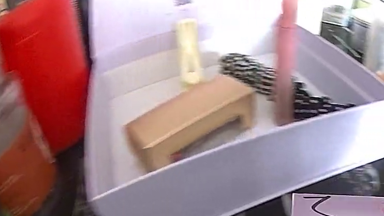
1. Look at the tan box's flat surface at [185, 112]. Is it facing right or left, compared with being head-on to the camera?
Left.
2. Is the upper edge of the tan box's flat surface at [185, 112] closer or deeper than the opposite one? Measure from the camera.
Deeper.
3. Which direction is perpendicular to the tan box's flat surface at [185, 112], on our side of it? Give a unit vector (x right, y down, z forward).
(-0.15, -0.83, -0.54)
